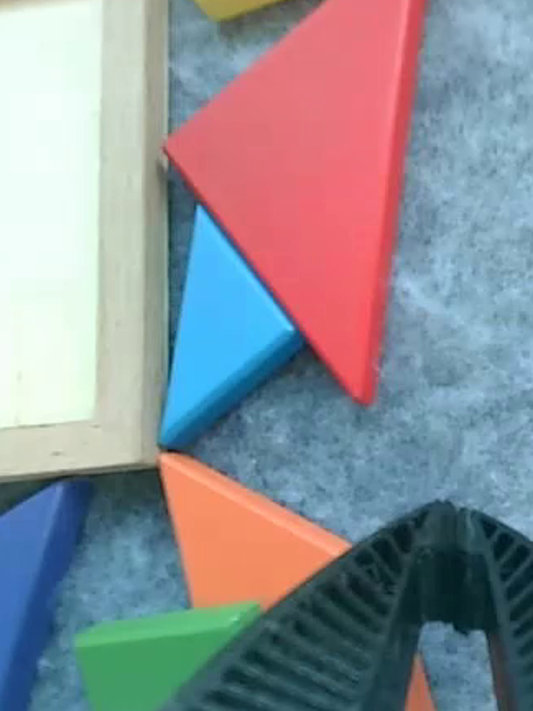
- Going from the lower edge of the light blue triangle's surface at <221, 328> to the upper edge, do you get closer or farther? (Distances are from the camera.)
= Farther.
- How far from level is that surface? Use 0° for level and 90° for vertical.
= 5 degrees.
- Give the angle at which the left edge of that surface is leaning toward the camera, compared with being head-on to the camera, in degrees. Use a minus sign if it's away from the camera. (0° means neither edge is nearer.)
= -33
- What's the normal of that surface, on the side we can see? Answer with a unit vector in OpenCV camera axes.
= [-0.49, -0.18, -0.85]
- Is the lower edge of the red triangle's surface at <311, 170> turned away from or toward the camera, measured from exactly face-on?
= Toward.
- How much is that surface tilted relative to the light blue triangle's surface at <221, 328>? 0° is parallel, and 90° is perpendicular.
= 3 degrees.
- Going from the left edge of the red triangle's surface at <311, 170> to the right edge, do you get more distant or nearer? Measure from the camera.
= Nearer.
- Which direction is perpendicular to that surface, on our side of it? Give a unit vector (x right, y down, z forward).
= [-0.44, -0.18, -0.88]
